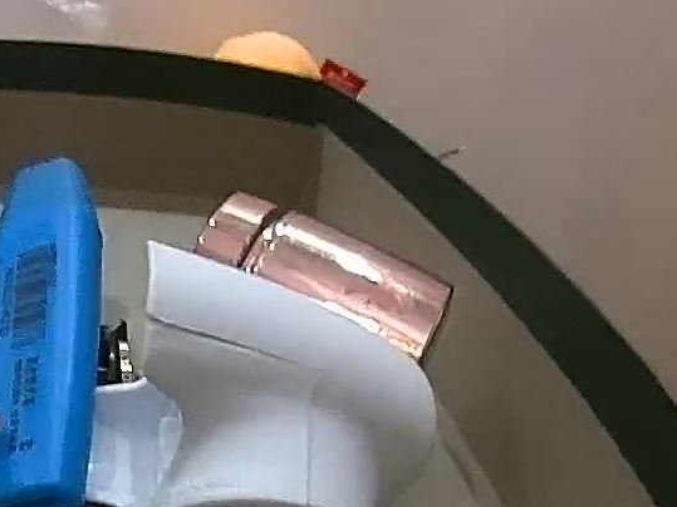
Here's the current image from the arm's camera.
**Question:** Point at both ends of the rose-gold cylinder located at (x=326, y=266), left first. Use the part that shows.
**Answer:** (x=208, y=214) and (x=439, y=326)

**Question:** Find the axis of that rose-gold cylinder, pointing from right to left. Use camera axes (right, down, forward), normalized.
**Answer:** (-0.91, -0.40, 0.12)

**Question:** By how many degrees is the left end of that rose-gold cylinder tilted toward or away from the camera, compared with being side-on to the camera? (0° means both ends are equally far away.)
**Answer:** 7 degrees away

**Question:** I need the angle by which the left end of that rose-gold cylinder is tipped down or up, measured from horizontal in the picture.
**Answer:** 26 degrees up

